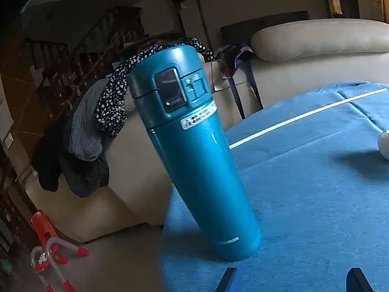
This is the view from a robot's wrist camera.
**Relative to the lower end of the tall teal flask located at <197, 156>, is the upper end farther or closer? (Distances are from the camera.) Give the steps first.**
Ends: upper <155, 53>; lower <249, 257>
Axis, lower to upper (right, down, forward): x=-0.40, y=-0.83, z=-0.38
Result: closer

